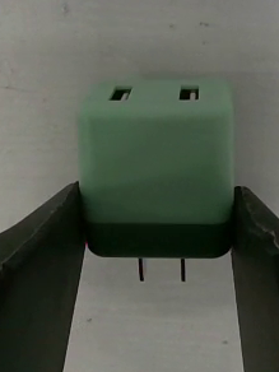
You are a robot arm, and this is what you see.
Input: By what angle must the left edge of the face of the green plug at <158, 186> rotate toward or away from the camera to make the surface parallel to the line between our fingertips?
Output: Turn it 5° toward the camera
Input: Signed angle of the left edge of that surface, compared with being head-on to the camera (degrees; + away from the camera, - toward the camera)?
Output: 8
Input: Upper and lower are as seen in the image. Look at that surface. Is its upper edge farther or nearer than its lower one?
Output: Nearer
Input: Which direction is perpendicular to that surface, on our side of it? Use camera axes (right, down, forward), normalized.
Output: x=-0.16, y=0.38, z=-0.91
